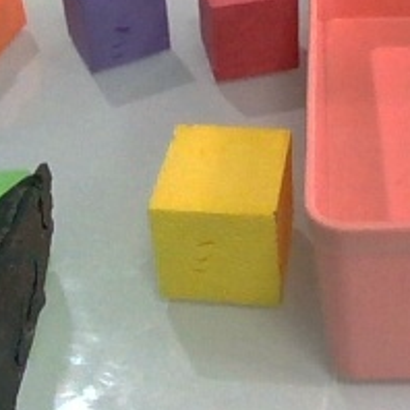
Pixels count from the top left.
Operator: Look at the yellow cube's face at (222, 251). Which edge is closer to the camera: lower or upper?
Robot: the upper edge
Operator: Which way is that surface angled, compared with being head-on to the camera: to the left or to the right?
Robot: to the left
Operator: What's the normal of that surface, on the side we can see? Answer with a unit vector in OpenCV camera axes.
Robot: x=-0.20, y=0.71, z=-0.68
